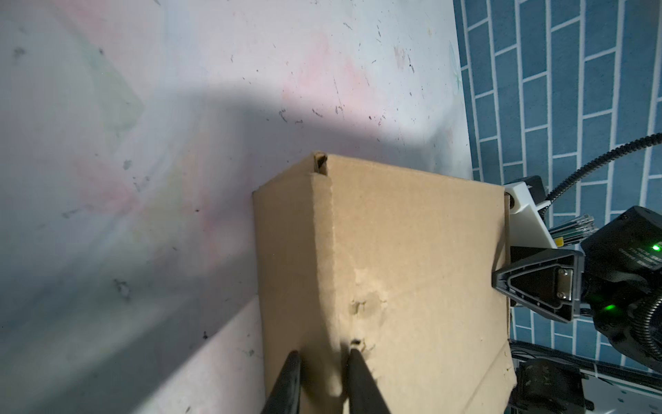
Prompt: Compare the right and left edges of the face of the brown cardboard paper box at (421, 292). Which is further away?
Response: right

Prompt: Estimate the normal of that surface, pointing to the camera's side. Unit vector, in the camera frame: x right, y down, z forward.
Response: (0.67, -0.07, -0.74)

